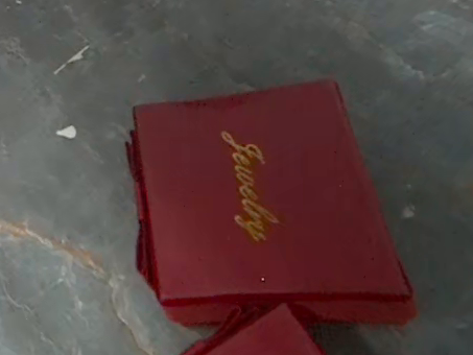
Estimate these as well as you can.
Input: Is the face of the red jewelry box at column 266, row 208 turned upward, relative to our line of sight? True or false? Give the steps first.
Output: Normal (right, down, forward): (-0.11, -0.44, -0.89)
Result: True.
